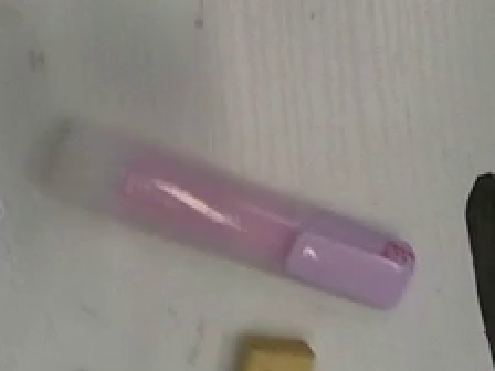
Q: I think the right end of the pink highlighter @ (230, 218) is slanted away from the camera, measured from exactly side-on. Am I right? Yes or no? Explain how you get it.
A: Ends: right (409, 283); left (53, 153)
Axis, left to right (right, down, forward): x=0.89, y=0.34, z=0.30
Result: Yes.
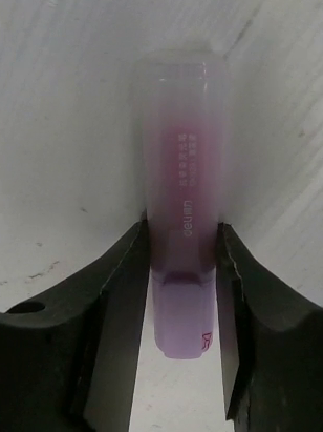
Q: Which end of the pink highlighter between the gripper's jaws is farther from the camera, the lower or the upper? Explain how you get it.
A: Ends: lower (185, 359); upper (177, 47)
Axis, upper to lower (right, down, forward): x=0.05, y=0.86, z=0.50
Result: Lower.
